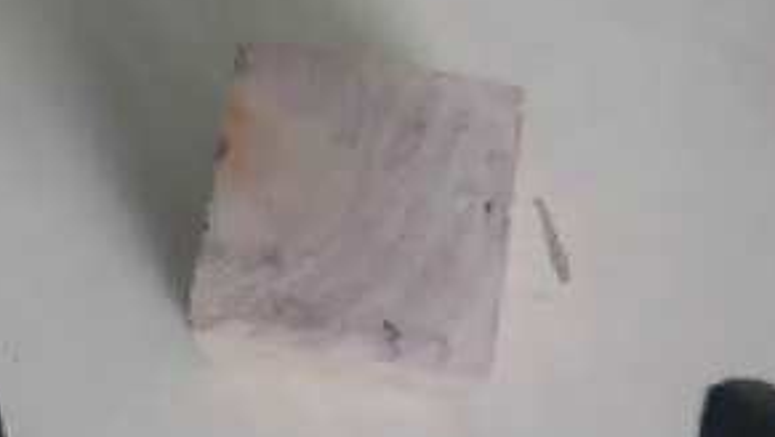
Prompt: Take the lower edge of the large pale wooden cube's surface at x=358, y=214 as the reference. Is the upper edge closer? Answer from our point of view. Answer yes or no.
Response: No.

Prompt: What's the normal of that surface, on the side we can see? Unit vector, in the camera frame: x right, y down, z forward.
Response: (0.03, -0.23, -0.97)

